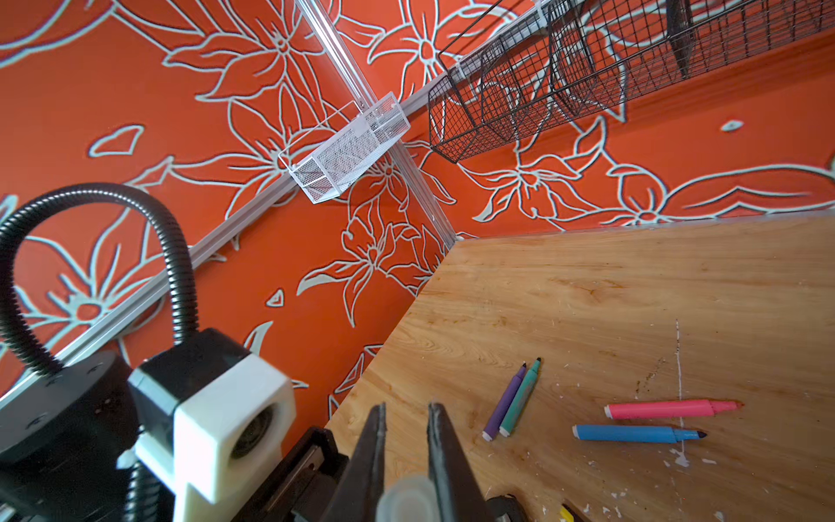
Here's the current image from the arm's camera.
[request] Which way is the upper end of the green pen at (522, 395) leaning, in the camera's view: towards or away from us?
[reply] Away
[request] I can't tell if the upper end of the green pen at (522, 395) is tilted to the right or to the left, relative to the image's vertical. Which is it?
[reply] Right
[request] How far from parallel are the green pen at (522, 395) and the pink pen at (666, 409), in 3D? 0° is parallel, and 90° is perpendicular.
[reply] 61°
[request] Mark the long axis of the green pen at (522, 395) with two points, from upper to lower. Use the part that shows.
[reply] (540, 357) and (502, 435)
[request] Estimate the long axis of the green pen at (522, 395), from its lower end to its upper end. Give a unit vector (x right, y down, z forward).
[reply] (0.60, -0.67, 0.43)
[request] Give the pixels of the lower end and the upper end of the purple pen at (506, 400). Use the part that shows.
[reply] (485, 440) and (525, 363)
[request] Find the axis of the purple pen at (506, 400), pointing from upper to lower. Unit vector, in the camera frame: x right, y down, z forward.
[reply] (-0.60, 0.69, -0.41)
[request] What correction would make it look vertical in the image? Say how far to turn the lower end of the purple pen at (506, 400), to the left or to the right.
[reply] Turn it 28° right
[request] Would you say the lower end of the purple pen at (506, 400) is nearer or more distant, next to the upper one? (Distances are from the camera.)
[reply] Nearer
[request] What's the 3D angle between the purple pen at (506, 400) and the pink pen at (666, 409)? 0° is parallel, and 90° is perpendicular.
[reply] 59°
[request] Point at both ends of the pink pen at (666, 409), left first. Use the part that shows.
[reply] (605, 413) and (741, 405)
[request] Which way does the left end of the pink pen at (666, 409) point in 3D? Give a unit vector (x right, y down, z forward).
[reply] (-0.82, 0.30, 0.48)
